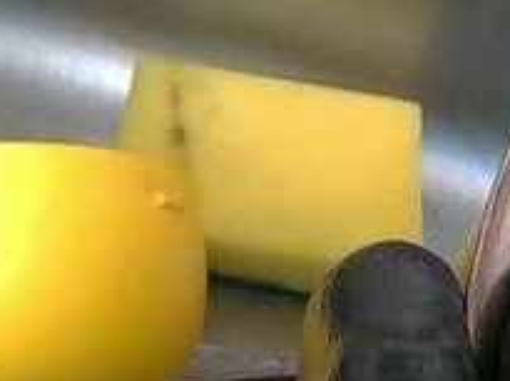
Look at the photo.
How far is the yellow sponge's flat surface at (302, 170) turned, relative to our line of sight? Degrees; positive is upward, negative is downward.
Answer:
29
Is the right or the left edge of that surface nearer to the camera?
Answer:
Left.
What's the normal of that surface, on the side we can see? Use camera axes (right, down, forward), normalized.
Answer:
[0.09, -0.46, -0.88]
